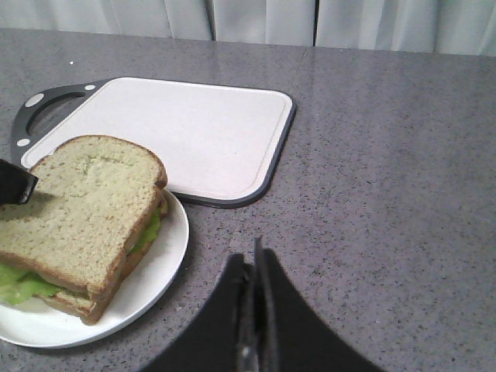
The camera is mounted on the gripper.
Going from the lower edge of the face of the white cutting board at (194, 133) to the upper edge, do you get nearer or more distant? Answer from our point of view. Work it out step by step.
Normal (right, down, forward): [-0.05, -0.74, -0.67]
Result: More distant
